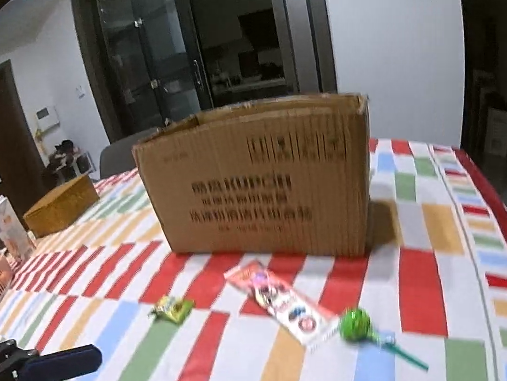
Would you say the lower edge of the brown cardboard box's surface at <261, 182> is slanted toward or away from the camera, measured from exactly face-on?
away
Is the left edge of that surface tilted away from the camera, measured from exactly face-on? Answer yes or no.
yes
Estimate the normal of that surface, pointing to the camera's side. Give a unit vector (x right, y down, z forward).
[-0.34, 0.45, -0.82]
